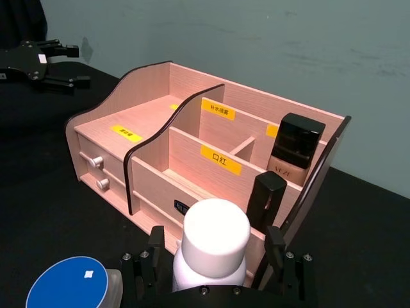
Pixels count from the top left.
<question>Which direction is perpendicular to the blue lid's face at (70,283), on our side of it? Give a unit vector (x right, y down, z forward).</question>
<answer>[0.03, -0.82, -0.57]</answer>
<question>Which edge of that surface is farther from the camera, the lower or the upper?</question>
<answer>the upper edge</answer>
